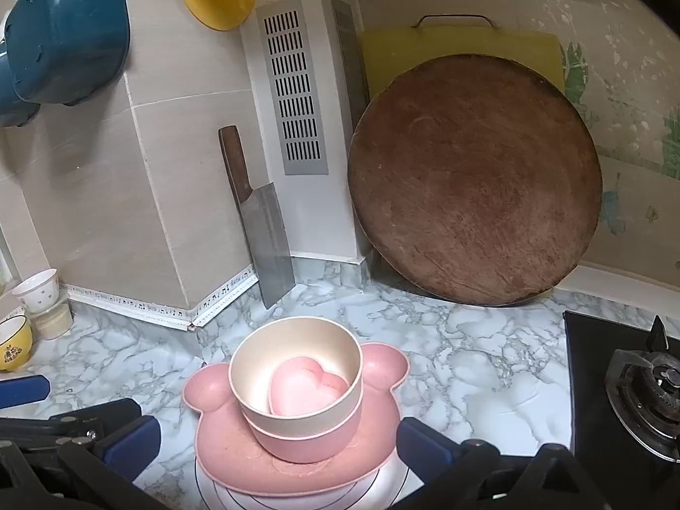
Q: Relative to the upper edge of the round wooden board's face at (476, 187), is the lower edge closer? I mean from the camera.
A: No
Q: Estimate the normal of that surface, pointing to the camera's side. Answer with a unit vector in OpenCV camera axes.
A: (-0.30, 0.45, -0.84)
